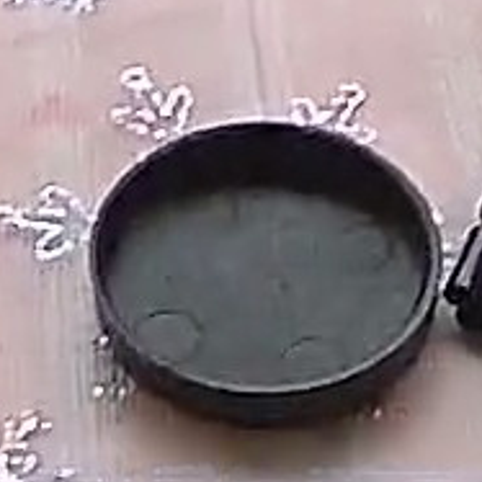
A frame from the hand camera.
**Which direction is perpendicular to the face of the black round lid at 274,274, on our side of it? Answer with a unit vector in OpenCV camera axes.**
(0.04, -0.58, -0.81)

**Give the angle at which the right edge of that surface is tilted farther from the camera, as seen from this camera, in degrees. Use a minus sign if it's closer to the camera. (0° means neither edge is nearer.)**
3

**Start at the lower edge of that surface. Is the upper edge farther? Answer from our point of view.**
Yes.

